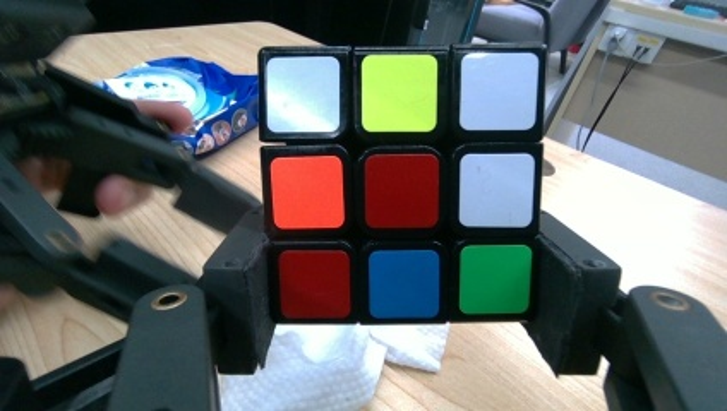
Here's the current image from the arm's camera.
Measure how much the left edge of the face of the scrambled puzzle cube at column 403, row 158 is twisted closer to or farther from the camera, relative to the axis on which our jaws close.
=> Farther by 2 degrees.
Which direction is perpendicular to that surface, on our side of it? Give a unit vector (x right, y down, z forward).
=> (-0.03, 0.12, -0.99)
